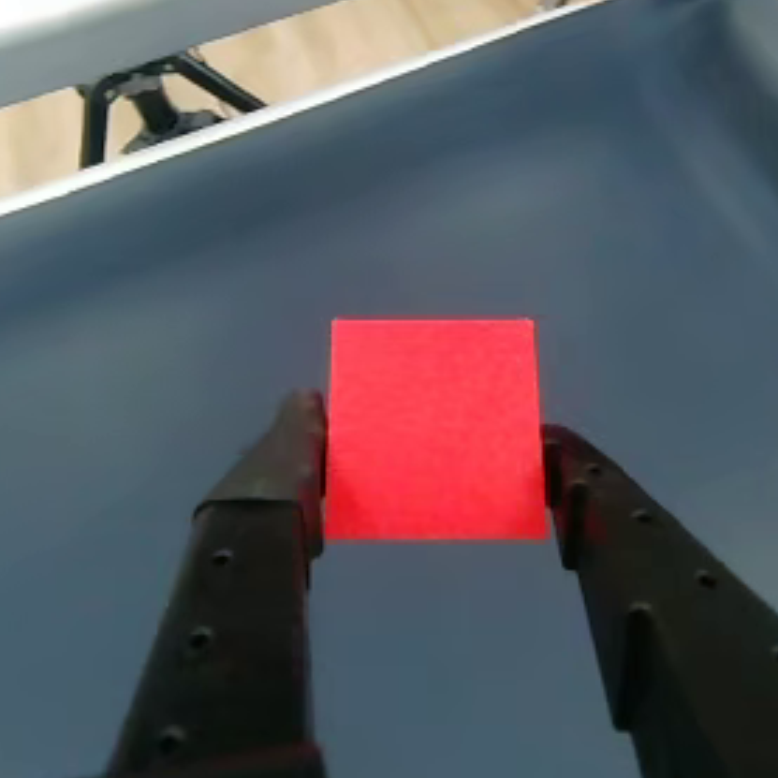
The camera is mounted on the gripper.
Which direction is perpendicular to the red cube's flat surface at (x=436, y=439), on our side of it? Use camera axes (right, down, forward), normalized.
(-0.05, -0.07, -1.00)
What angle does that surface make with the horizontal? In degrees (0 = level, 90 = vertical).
9 degrees
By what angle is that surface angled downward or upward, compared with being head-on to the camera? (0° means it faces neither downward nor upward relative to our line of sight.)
0 degrees
